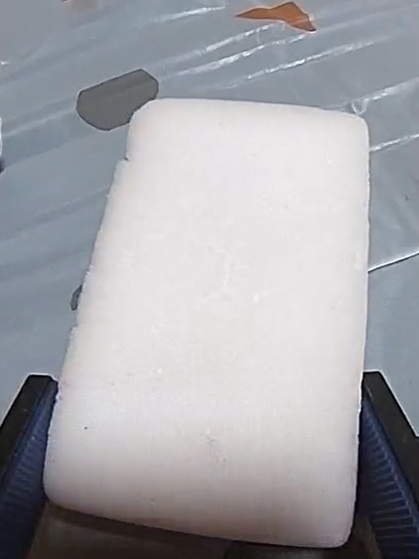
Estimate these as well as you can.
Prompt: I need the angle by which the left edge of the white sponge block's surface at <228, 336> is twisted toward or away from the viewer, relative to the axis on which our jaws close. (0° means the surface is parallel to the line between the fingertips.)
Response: Away from the viewer by 6°

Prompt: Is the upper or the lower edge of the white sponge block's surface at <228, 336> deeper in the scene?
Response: The upper edge

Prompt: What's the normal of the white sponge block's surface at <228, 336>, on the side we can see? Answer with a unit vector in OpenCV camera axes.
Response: (-0.08, -0.50, -0.86)

